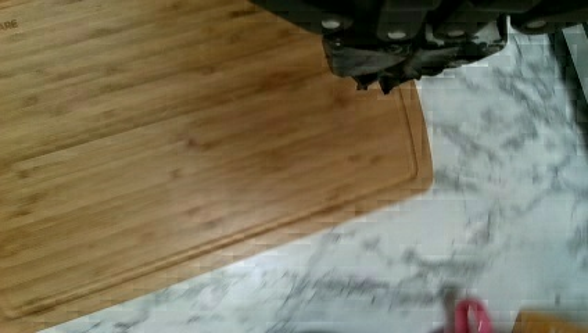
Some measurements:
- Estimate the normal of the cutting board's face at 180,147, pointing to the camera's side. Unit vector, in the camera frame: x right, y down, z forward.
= [0.13, -0.10, -0.99]
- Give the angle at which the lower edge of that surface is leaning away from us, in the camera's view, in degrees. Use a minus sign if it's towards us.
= -8
